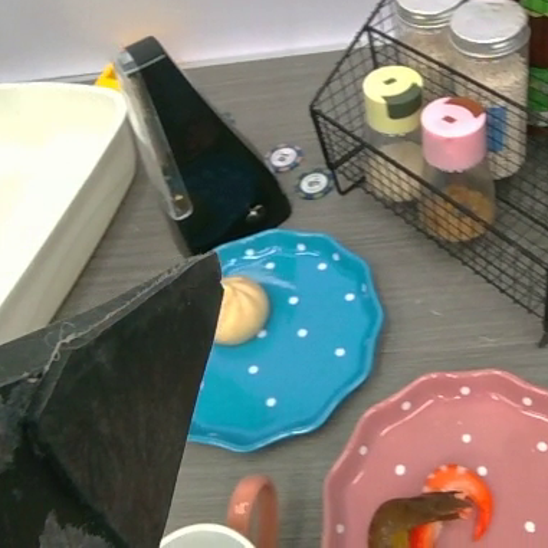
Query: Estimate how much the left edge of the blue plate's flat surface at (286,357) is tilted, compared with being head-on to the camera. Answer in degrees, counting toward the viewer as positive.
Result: -19
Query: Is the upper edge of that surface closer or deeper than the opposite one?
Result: deeper
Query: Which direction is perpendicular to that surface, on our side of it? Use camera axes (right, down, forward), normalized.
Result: x=-0.29, y=-0.56, z=-0.77
